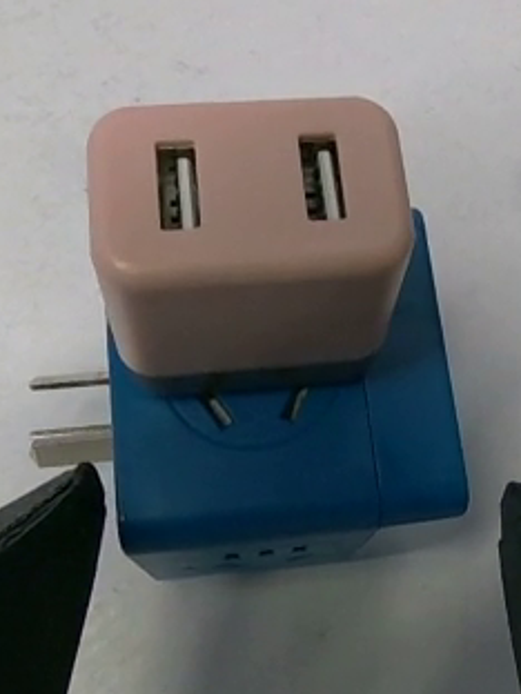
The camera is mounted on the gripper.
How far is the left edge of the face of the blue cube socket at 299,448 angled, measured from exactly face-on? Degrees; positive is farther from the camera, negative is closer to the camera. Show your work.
Normal (right, down, forward): [0.03, -0.31, -0.95]
Result: -4
